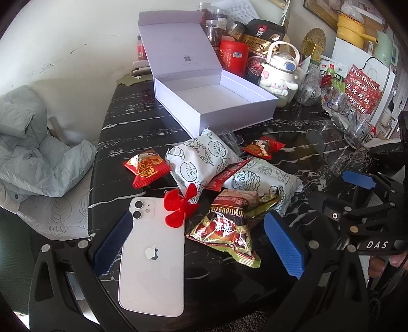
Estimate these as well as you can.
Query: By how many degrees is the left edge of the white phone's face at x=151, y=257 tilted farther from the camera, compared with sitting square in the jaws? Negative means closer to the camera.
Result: -3
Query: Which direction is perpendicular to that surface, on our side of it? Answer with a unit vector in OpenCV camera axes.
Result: x=0.10, y=-0.63, z=-0.77
